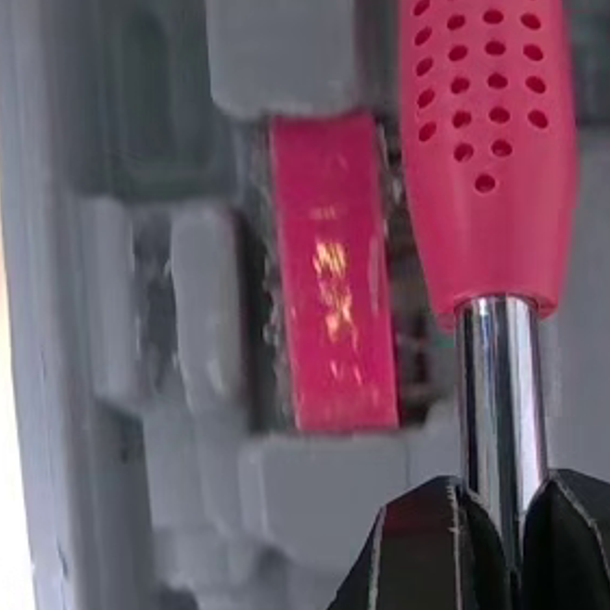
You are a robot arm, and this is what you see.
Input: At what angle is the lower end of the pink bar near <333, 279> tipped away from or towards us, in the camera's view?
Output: towards by 7°
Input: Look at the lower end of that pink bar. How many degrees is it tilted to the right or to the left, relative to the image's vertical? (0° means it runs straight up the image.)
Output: right by 5°
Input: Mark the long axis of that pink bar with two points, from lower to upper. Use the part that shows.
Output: <347, 432> and <319, 116>
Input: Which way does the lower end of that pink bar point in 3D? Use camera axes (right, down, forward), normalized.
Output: [0.08, 0.99, -0.08]
